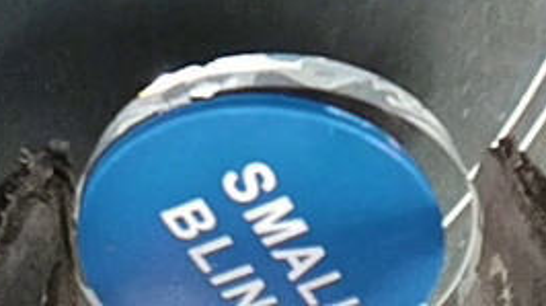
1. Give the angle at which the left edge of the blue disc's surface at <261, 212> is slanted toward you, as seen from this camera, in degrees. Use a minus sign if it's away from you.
-2
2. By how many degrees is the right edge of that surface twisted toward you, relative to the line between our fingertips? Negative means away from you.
0
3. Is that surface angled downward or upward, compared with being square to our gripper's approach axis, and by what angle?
21° upward
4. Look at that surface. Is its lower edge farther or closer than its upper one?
farther
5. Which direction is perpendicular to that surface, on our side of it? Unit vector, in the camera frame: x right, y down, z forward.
(-0.01, 0.50, -0.87)
